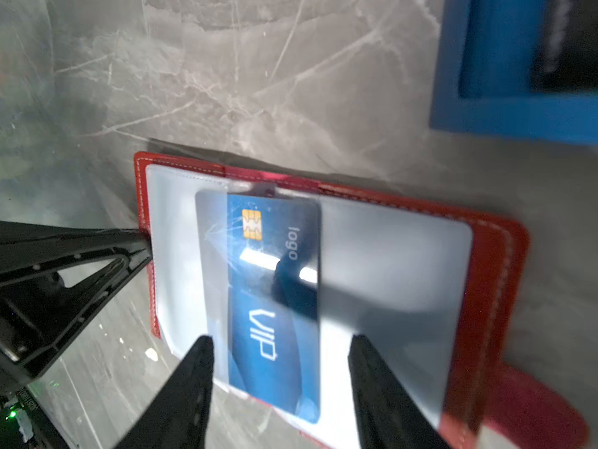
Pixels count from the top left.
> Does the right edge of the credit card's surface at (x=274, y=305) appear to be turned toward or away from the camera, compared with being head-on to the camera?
toward the camera
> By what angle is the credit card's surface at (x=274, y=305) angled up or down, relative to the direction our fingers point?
14 deg up
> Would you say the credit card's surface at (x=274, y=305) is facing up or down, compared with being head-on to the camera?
down
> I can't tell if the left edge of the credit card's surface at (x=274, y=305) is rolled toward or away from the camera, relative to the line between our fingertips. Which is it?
away from the camera
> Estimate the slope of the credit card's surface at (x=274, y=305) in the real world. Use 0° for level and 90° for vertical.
3 deg
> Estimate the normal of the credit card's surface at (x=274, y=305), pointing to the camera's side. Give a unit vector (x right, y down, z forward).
[-0.40, 0.27, -0.87]
